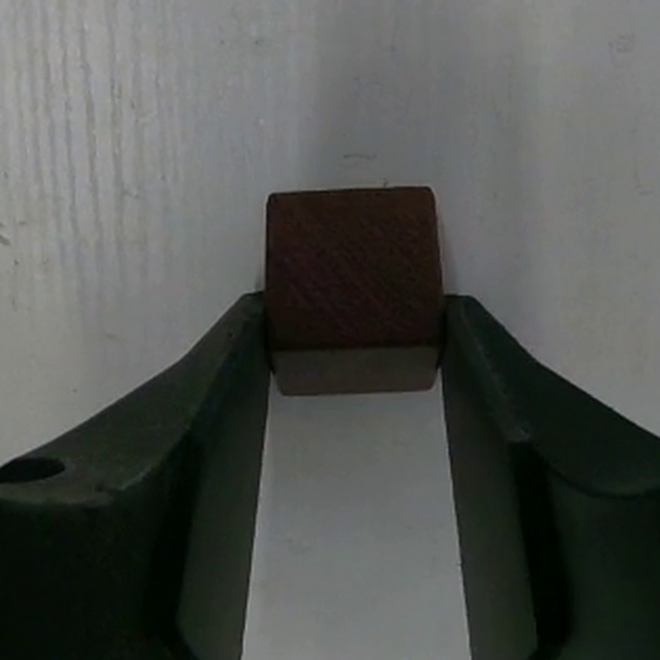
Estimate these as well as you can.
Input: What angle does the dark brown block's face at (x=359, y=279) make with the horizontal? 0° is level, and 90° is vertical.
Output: 32 deg
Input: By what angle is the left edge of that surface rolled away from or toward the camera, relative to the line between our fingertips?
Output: 0 deg
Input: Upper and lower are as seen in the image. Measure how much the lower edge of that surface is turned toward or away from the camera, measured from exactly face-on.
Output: toward by 10 deg
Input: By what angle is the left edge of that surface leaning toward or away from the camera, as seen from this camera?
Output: 0 deg
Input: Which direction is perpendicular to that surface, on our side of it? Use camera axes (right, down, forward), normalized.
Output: (-0.04, -0.11, -0.99)
